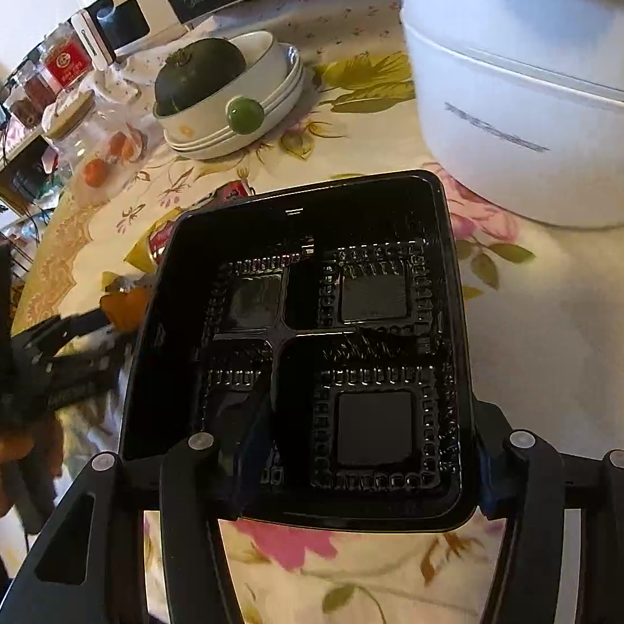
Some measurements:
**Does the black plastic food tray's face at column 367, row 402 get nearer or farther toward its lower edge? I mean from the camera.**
Nearer

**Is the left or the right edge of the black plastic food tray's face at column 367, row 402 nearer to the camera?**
Right

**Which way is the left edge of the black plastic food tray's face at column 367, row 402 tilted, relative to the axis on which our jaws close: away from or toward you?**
Away

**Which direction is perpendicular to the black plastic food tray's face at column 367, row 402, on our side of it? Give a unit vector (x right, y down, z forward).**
x=-0.34, y=-0.40, z=-0.85

